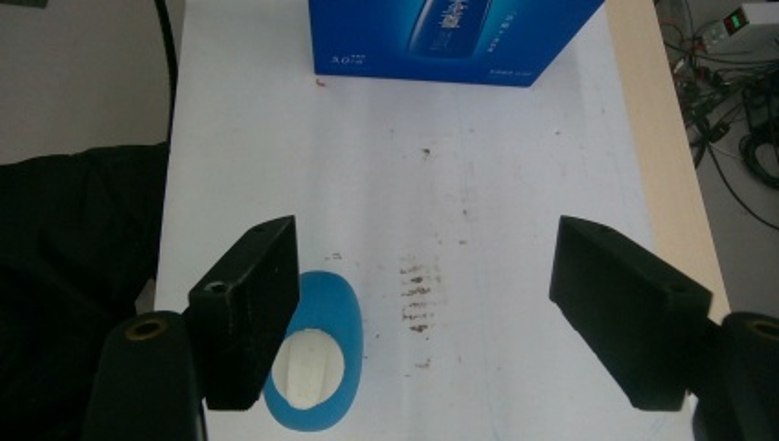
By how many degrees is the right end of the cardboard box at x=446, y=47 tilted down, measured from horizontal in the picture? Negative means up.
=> 1
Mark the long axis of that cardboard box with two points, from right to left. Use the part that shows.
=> x=592, y=50 and x=312, y=46
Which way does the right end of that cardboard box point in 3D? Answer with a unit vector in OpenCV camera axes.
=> x=1.00, y=0.00, z=0.03
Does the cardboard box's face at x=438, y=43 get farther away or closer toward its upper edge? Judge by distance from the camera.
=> Closer
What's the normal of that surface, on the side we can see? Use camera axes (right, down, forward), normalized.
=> x=0.01, y=0.97, z=-0.23
